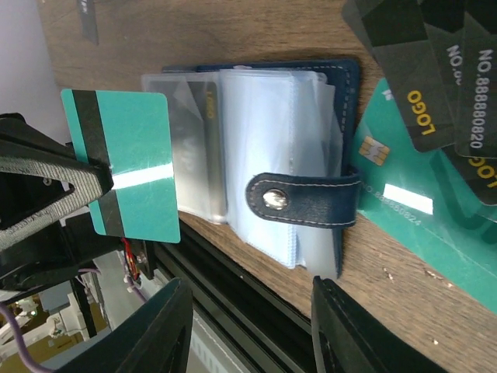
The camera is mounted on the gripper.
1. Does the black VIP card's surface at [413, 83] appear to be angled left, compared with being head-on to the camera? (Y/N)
Y
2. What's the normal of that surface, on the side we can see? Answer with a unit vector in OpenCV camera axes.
x=-0.75, y=0.27, z=-0.60
